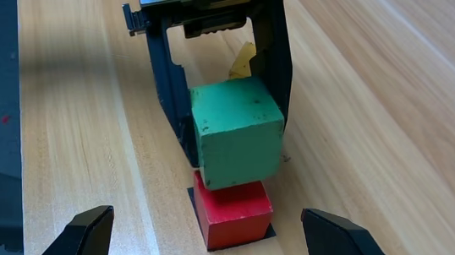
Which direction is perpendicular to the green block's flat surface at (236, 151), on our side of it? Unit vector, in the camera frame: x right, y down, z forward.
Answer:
x=0.25, y=0.53, z=-0.81
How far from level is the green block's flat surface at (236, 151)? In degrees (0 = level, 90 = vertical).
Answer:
76°
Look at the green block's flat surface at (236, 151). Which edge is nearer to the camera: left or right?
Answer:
left
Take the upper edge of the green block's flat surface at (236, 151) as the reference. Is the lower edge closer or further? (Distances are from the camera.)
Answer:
further
